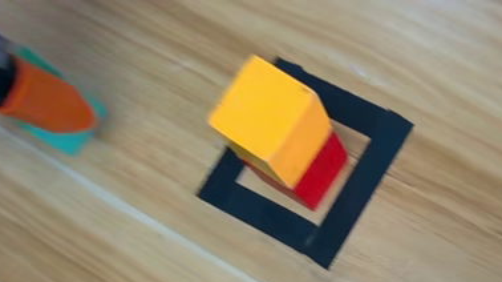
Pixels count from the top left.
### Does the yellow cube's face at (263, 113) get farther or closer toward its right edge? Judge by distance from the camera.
Closer.

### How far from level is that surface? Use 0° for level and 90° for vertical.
3 deg.

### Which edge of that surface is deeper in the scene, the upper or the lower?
Upper.

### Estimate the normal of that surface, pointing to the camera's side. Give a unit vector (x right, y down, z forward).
x=-0.33, y=-0.37, z=-0.87

